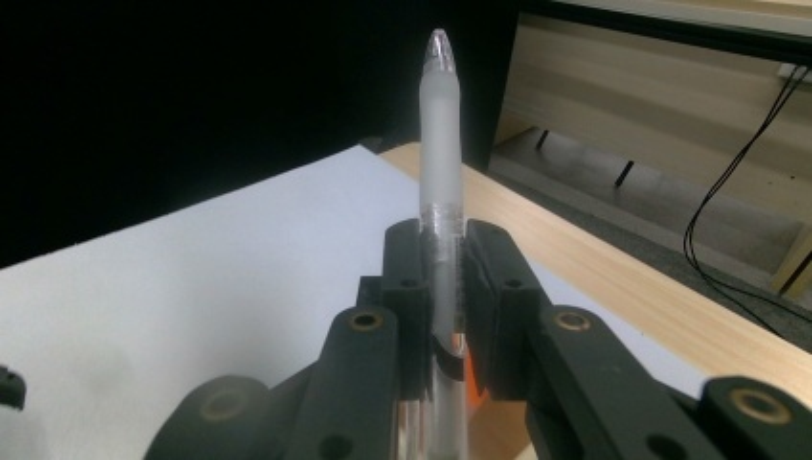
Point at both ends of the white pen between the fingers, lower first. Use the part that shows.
(450, 459) and (436, 29)
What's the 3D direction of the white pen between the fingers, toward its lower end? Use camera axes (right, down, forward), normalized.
[0.01, 0.98, -0.22]
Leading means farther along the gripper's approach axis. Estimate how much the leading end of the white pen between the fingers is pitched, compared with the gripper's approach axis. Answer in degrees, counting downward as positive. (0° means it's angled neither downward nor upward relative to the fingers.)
-59
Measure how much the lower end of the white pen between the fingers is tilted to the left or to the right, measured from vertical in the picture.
To the right by 2°
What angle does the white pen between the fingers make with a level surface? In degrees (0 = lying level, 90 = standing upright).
39°
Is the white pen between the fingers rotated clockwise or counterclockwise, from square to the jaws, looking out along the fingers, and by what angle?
Counterclockwise by 1°
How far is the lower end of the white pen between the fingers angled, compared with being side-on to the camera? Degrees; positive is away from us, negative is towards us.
-14
